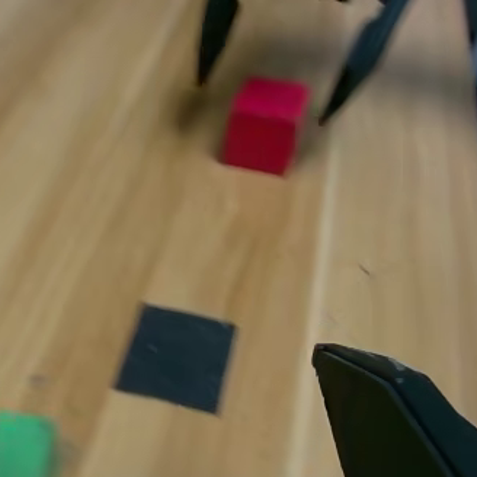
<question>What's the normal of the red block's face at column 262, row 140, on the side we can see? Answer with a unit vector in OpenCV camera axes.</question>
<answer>(-0.23, 0.56, -0.80)</answer>
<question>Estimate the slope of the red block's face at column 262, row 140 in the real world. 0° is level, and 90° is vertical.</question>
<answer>86°</answer>
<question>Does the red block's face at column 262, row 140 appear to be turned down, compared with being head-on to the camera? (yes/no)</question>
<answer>Yes</answer>
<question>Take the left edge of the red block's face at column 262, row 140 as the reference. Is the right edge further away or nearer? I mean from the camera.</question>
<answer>Nearer</answer>
